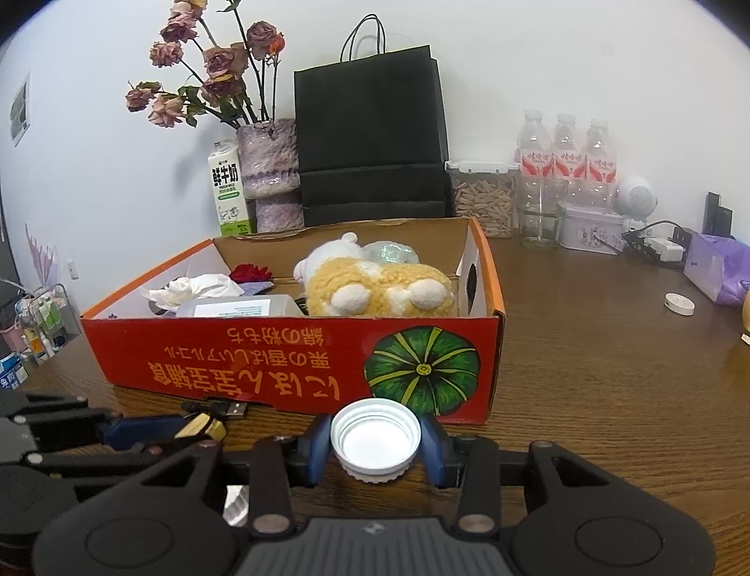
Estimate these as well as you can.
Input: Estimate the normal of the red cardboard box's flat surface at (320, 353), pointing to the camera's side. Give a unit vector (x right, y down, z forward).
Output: (-0.19, 0.42, -0.89)
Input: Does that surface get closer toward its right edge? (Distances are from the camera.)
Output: Yes.
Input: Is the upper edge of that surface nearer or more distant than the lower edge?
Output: Nearer.
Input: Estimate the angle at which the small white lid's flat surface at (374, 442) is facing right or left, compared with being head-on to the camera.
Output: 0°.
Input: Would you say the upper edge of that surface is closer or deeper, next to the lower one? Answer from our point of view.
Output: Deeper.
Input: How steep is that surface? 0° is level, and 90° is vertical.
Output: 12°.
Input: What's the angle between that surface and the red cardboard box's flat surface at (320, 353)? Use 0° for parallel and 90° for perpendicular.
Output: 83°.
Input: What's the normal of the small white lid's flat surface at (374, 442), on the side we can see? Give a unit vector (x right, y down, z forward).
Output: (0.00, -0.84, -0.54)
